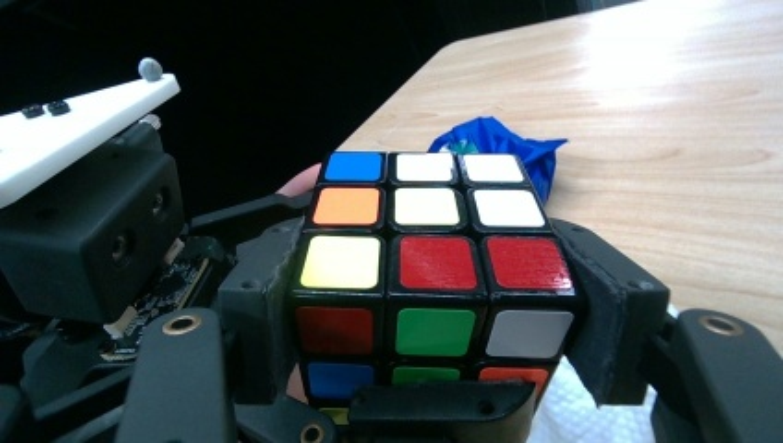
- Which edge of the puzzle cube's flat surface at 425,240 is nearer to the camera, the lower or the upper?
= lower
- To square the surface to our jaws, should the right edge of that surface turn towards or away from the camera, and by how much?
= turn it 1 deg towards the camera
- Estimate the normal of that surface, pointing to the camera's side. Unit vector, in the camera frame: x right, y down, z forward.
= (0.03, -0.77, -0.64)
